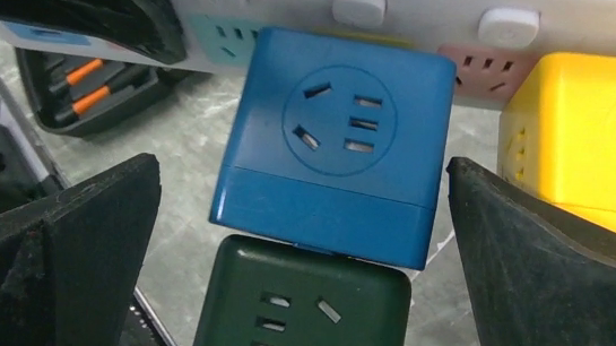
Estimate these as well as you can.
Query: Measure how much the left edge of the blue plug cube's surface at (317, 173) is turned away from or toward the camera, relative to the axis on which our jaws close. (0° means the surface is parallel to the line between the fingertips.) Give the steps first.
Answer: Normal (right, down, forward): [-0.10, -0.17, -0.98]
Line between the fingertips: [1.00, 0.00, -0.03]
Result: 4° away from the camera
